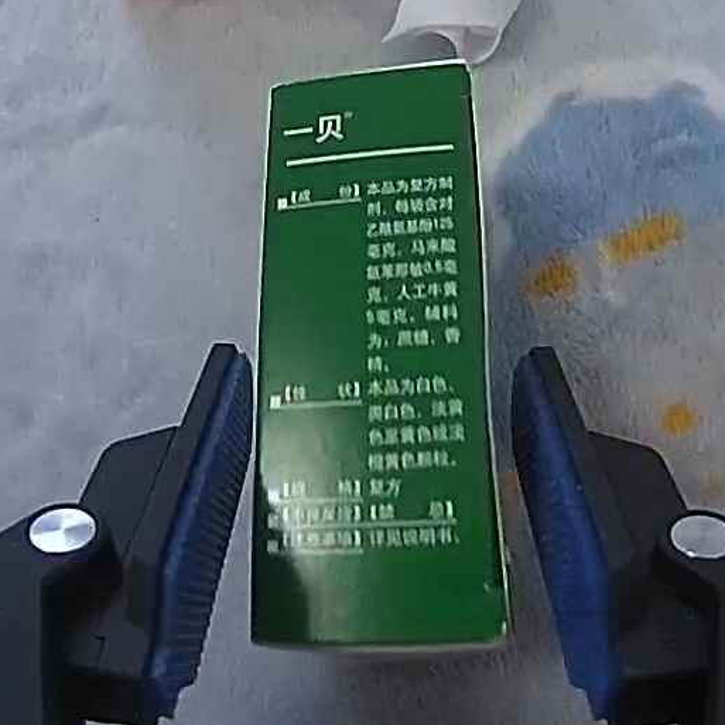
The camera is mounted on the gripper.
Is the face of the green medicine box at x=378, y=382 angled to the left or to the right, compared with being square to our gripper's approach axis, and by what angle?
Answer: 14° to the left
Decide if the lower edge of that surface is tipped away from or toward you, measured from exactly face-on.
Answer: toward me
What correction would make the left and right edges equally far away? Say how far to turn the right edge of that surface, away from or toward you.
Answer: turn it 11° away from me
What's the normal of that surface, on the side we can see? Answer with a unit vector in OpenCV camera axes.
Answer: [-0.20, -0.26, -0.95]
